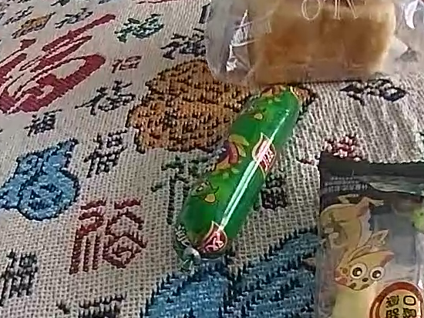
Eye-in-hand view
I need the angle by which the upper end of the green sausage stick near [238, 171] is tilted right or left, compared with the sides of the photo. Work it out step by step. Ends: upper [291, 85]; lower [190, 259]
Result: 30° right
